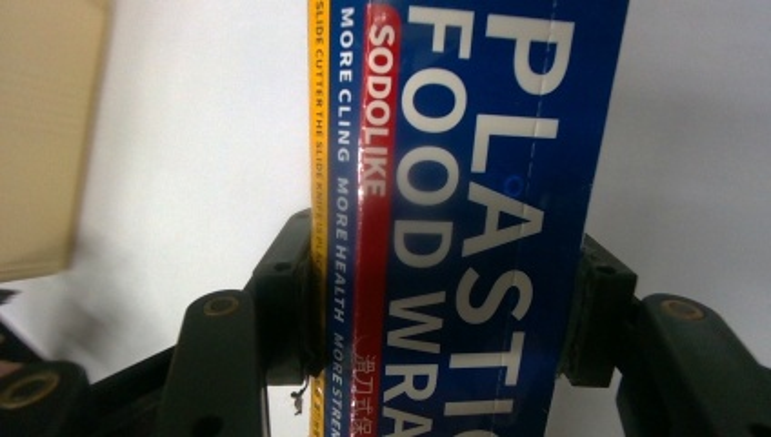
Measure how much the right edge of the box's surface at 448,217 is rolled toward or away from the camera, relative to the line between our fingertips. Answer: away by 3 degrees
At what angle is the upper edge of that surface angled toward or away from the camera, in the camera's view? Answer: toward by 14 degrees
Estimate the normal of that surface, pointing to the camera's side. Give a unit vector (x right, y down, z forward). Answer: [0.06, 0.24, -0.97]
